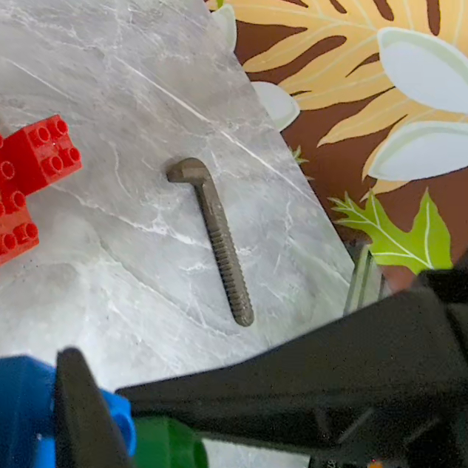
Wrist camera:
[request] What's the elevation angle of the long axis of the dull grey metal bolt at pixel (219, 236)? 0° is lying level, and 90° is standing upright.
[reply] 2°
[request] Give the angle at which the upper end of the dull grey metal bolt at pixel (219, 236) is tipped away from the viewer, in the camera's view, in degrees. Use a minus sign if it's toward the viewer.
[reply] -1
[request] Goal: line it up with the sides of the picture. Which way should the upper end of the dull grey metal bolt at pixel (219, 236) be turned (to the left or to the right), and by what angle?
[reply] turn it 17° right
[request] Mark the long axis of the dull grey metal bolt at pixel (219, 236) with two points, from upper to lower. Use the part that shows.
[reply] (194, 155) and (247, 325)
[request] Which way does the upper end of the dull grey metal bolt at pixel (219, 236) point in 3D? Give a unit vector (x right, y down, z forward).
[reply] (-0.27, -0.96, -0.02)
